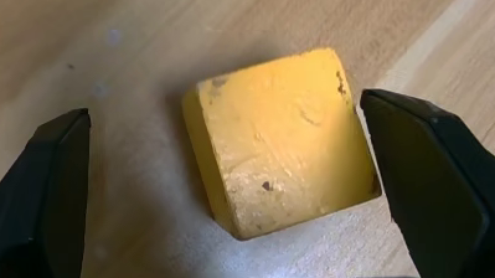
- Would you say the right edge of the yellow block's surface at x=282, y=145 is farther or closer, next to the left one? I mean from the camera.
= farther
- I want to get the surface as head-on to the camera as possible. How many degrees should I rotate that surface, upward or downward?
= turn it 2° downward
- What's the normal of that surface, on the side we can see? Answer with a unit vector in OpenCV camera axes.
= [0.22, -0.05, -0.97]
